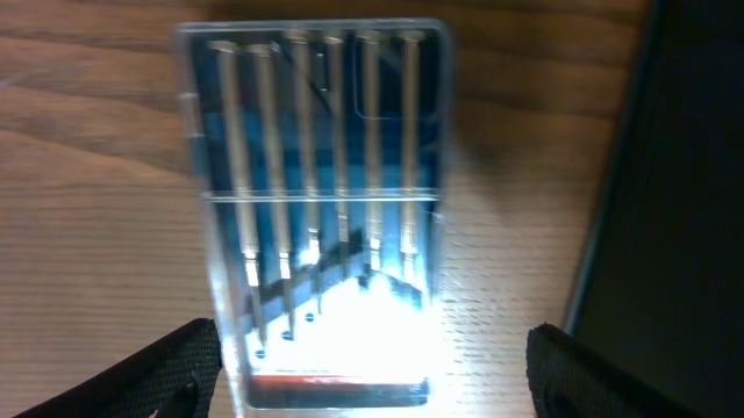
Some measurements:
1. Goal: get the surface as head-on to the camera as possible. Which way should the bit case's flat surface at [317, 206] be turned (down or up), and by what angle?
turn it 19° up
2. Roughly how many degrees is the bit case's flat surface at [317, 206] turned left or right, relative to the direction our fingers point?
1° left
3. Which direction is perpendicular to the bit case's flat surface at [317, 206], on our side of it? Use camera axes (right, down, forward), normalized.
x=-0.02, y=0.33, z=-0.94
